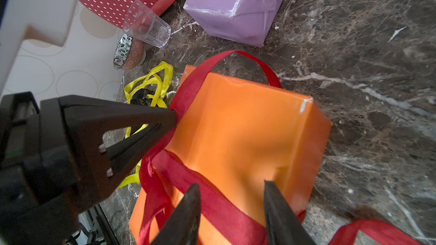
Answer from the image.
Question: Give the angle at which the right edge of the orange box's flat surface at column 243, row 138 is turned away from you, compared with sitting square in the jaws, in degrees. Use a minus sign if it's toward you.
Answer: -35

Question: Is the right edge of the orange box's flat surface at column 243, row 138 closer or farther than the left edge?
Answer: closer

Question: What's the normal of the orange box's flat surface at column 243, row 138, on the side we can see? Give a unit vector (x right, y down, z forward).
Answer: (-0.63, -0.12, -0.76)

